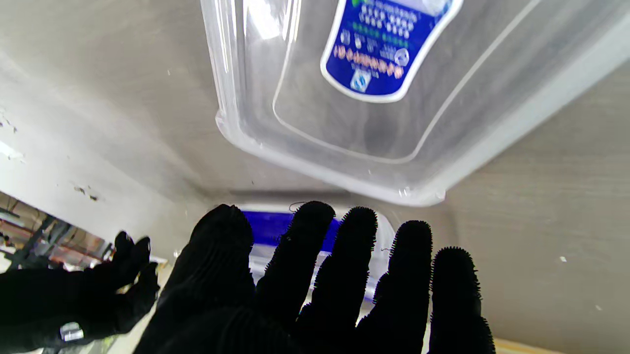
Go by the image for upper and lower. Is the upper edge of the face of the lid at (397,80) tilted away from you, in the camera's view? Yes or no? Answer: No
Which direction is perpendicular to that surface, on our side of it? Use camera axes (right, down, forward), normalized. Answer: [-0.27, 0.81, -0.51]
